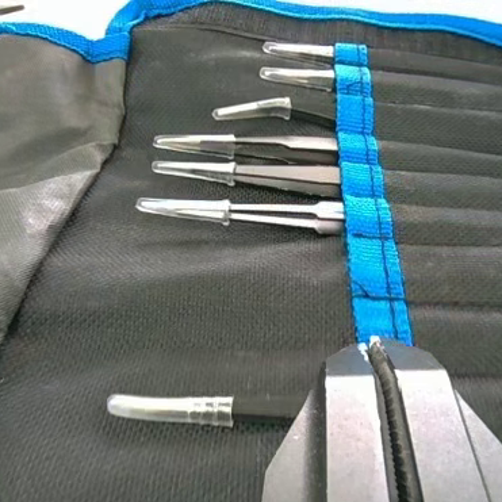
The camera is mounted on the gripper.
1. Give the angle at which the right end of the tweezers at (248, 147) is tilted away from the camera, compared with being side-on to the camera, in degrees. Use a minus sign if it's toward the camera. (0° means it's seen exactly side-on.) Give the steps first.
Ends: right (338, 152); left (154, 142)
Axis, left to right (right, down, forward): [0.99, 0.04, -0.13]
Result: -8
